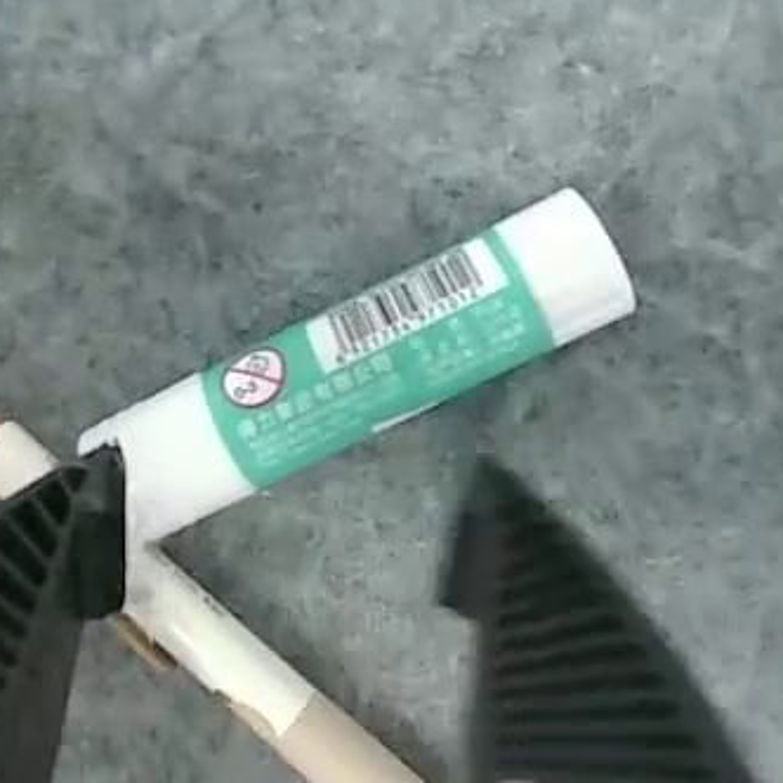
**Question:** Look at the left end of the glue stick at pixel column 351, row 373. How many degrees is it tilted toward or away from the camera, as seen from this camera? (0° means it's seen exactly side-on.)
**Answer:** 6° away from the camera.

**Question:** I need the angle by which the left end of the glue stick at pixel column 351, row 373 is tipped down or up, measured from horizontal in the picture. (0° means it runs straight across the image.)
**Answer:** 26° down.

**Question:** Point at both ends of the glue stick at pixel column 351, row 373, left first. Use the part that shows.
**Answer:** column 103, row 496 and column 613, row 244

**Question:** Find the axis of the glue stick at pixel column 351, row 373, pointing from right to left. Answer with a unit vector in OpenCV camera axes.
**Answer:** [-0.89, 0.44, 0.07]

